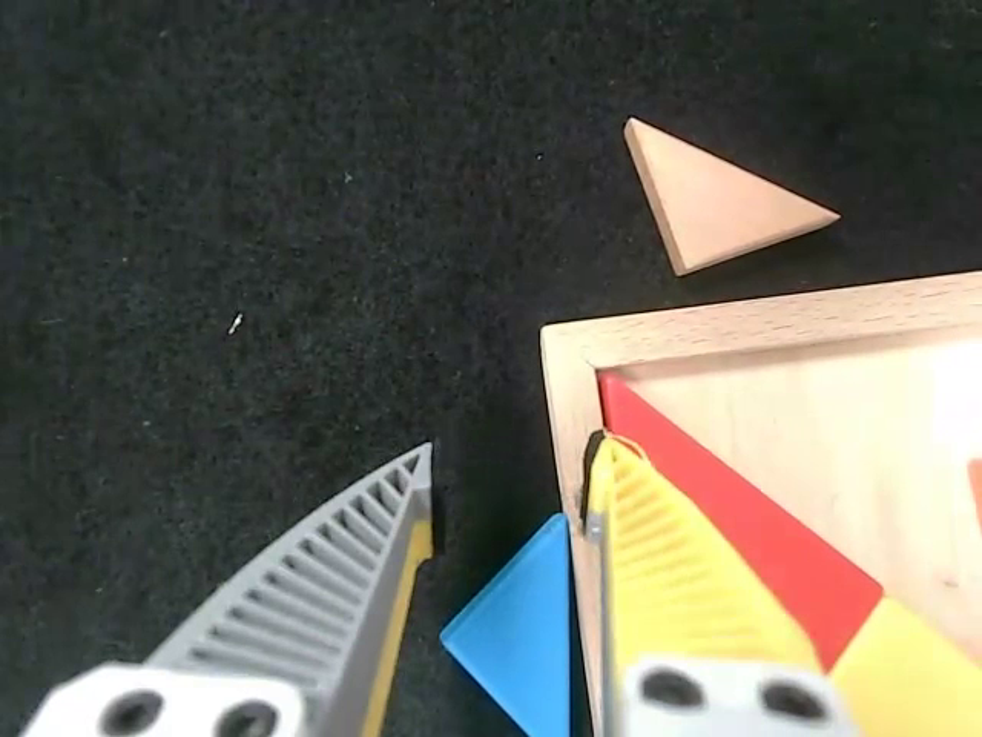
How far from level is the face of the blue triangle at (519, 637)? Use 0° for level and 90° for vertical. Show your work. Normal (right, down, forward): x=0.02, y=-0.21, z=-0.98
Up: x=0.03, y=-0.13, z=-0.99
Result: 5°
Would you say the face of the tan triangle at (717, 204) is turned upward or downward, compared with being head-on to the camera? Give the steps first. Normal (right, down, forward): x=0.03, y=-0.11, z=-0.99
Result: up
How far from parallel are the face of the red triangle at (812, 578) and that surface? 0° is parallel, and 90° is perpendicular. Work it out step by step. Normal (right, down, forward): x=0.10, y=-0.13, z=-0.99
Other normal: x=0.03, y=-0.11, z=-0.99
Result: 4°
